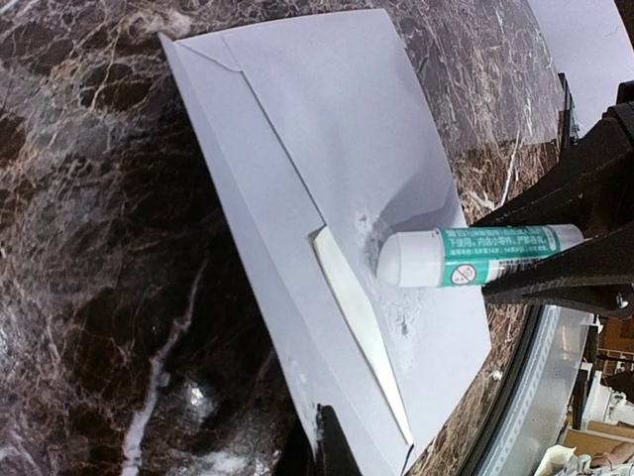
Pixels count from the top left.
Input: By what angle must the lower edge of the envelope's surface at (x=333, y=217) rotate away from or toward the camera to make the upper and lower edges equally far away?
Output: Turn it away from the camera by 4 degrees
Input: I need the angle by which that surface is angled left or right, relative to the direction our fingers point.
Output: Right by 40 degrees
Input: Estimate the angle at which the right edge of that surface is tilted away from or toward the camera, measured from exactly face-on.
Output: Away from the camera by 41 degrees
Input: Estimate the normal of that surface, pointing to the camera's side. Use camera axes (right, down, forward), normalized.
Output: (0.61, 0.00, -0.79)
